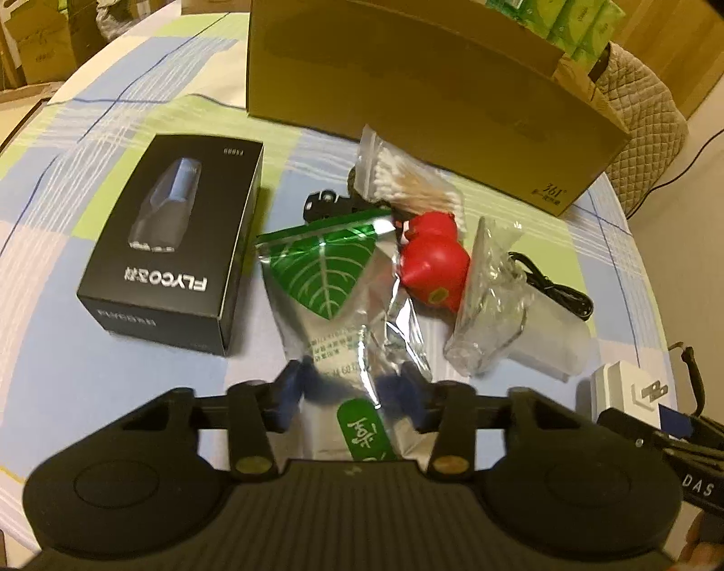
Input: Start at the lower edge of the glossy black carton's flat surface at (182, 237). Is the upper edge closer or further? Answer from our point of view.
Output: further
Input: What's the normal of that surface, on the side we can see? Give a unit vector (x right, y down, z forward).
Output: (0.27, -0.47, -0.84)
